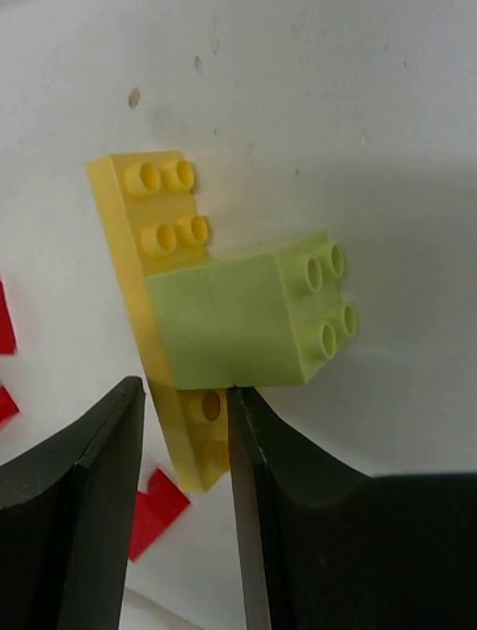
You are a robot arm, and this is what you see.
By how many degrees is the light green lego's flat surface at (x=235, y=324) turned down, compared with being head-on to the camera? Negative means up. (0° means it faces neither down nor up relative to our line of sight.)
21
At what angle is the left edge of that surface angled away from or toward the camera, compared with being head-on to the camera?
29 degrees away
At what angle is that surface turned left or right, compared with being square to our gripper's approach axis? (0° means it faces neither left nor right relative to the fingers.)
35 degrees left
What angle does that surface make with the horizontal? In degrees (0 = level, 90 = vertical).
1 degree
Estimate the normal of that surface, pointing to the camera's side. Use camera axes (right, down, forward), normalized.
x=-0.46, y=0.30, z=-0.84
